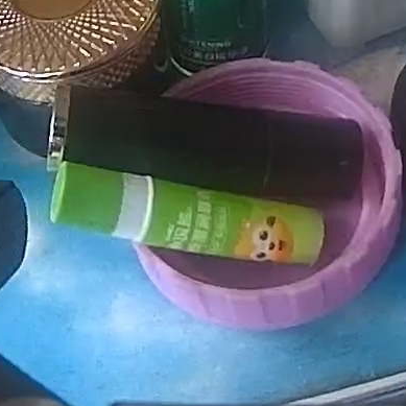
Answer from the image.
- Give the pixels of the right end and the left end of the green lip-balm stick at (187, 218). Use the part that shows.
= (322, 240) and (52, 190)
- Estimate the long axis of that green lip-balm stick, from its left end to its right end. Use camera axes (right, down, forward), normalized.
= (0.94, 0.18, 0.28)
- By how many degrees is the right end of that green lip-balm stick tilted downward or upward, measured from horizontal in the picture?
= 11 degrees down
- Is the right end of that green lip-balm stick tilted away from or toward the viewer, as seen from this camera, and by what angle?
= 16 degrees away
